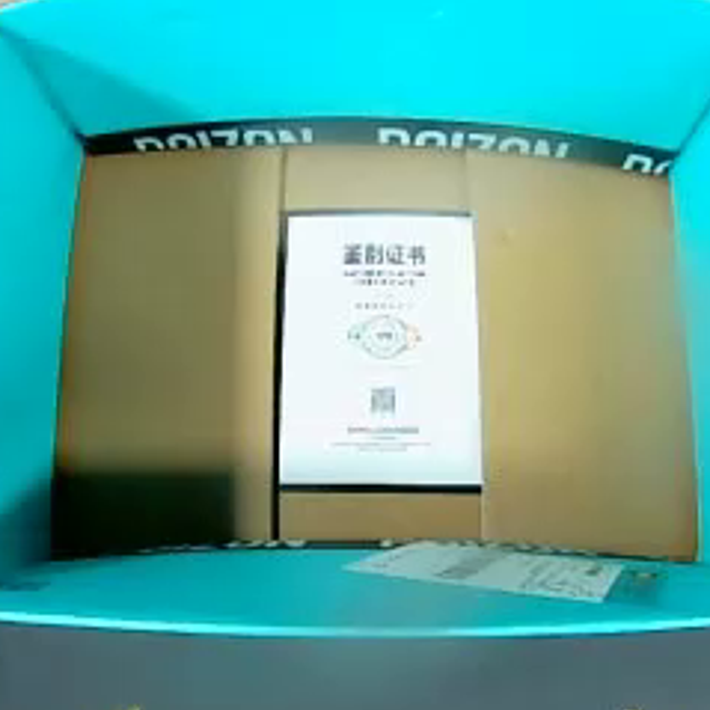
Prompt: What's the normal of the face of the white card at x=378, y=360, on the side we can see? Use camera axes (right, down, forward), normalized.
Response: (-0.05, -0.22, -0.98)

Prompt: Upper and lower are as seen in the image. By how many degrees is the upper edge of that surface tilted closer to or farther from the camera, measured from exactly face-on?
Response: 12 deg farther

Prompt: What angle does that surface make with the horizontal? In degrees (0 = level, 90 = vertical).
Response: 0 deg

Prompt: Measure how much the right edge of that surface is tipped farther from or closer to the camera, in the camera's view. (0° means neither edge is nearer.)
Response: 1 deg closer

